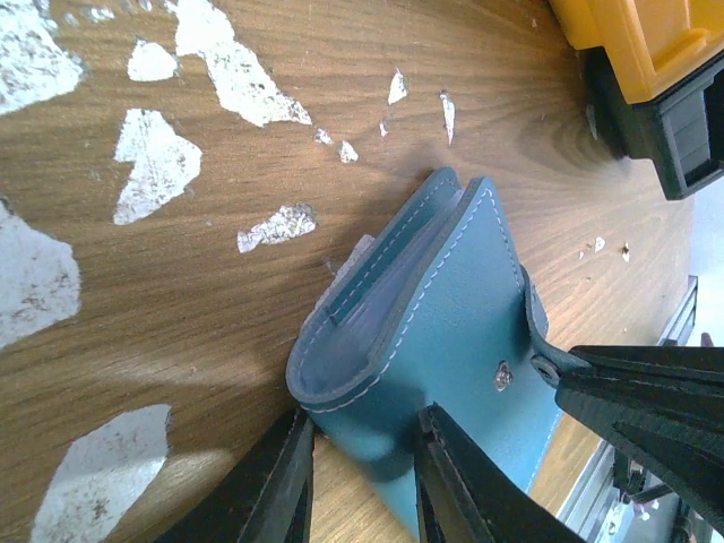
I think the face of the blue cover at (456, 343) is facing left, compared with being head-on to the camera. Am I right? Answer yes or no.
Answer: no
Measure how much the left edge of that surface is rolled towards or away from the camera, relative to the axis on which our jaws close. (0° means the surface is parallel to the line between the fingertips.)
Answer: 48° towards the camera
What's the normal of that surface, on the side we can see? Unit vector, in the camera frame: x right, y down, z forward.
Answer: (0.74, 0.05, -0.67)
